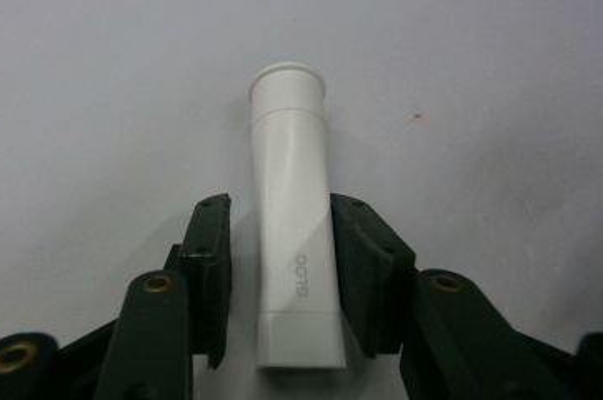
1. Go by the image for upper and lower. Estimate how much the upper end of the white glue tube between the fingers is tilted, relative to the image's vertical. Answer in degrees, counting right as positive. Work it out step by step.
Ends: upper (281, 63); lower (308, 367)
Result: -5
